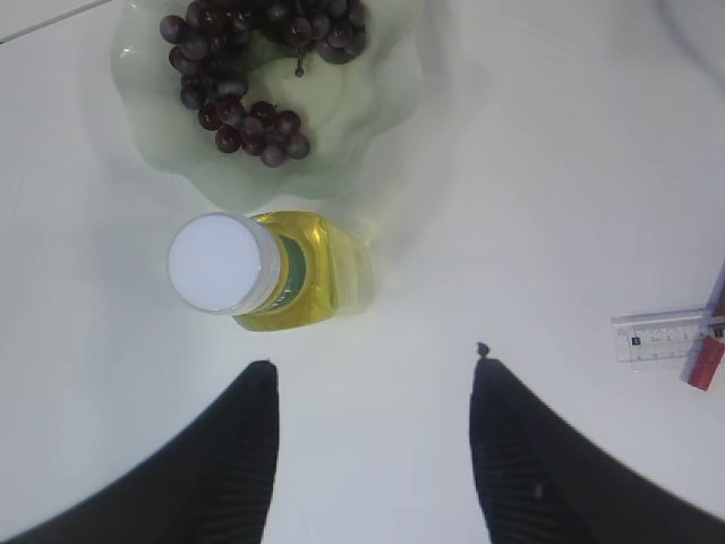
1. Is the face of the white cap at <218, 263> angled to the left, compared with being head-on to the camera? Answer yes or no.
yes
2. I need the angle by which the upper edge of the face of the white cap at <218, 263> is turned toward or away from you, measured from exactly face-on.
3° away
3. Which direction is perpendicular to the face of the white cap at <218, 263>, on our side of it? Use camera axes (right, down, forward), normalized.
x=-0.13, y=-0.03, z=-0.99
